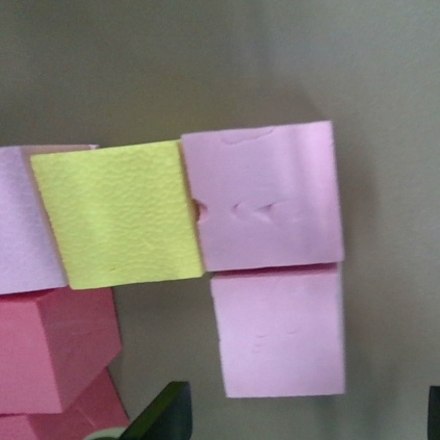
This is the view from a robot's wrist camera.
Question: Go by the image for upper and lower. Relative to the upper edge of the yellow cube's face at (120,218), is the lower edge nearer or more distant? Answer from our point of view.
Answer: More distant.

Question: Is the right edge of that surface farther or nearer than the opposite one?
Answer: Nearer.

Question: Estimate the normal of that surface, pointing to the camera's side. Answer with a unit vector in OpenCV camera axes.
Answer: (-0.23, 0.19, -0.95)

